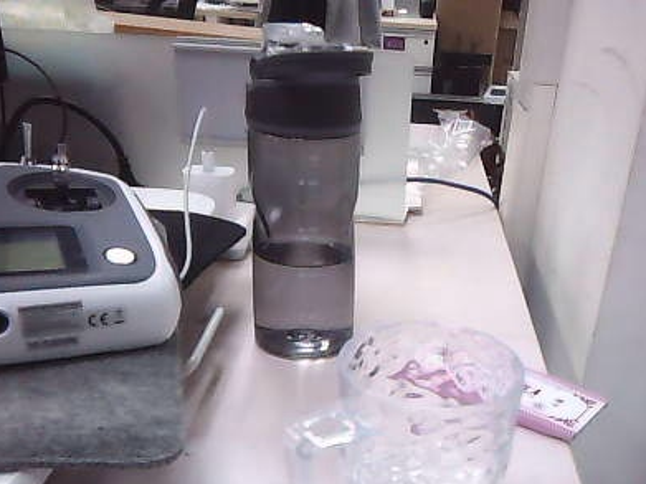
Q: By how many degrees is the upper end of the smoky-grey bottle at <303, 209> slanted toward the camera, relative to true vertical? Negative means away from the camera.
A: 1
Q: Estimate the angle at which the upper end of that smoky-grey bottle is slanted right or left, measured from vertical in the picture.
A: 1 deg right
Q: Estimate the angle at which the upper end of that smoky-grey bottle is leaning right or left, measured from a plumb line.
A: 1 deg right
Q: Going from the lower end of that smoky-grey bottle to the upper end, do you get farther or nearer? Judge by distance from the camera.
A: nearer
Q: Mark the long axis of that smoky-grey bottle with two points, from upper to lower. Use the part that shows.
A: <306, 43> and <301, 357>
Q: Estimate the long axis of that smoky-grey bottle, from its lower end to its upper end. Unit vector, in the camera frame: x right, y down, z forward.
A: [0.04, -0.94, -0.33]
